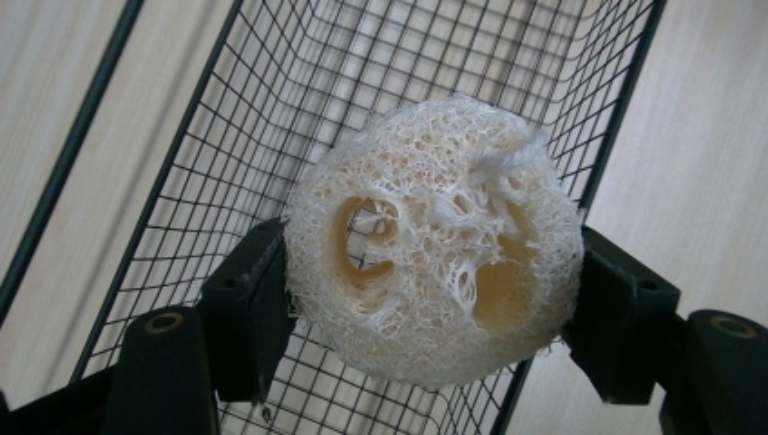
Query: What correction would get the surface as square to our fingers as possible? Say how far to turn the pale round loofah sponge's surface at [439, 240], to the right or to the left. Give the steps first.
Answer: Normal (right, down, forward): (-0.04, 0.06, -1.00)
Fingers: (0.00, -0.30, 0.95)
Result: Turn it right by 3 deg.
